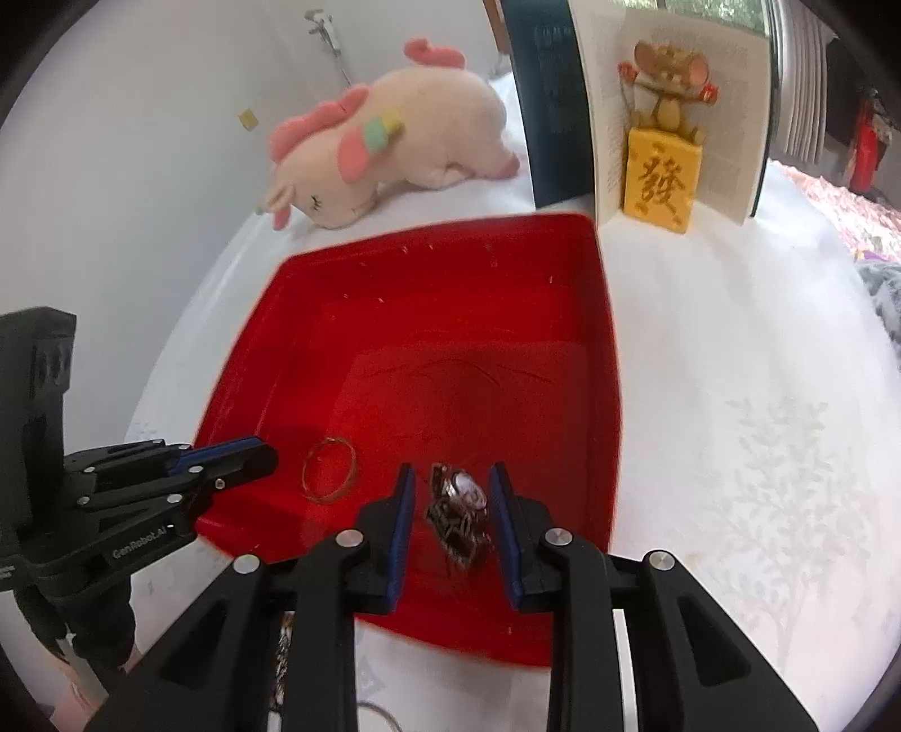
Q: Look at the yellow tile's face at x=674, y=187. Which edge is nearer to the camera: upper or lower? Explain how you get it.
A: Normal (right, down, forward): (-0.54, 0.72, -0.43)
Result: The upper edge
